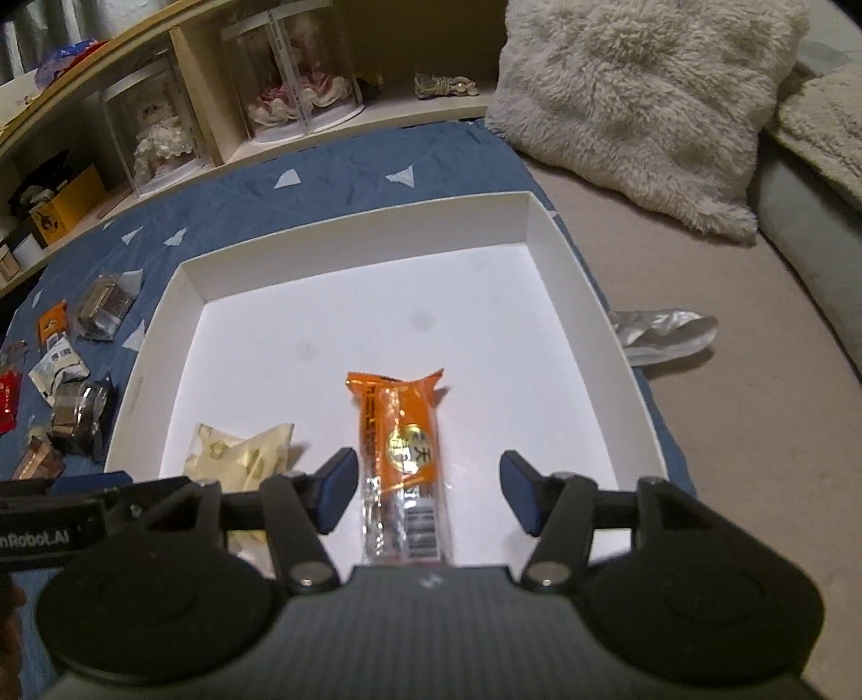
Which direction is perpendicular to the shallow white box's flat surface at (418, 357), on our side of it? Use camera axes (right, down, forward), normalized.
x=-0.10, y=-0.60, z=-0.79

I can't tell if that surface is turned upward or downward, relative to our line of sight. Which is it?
up

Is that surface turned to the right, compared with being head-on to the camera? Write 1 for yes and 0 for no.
0

